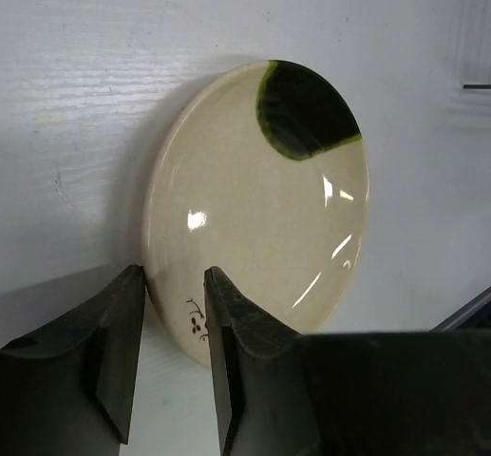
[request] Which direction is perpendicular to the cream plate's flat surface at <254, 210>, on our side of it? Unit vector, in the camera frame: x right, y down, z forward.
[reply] (0.66, 0.18, -0.73)
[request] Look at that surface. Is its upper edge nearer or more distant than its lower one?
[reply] Nearer
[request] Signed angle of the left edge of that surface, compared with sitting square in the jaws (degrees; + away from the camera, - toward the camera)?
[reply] -33
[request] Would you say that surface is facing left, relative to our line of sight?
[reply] No
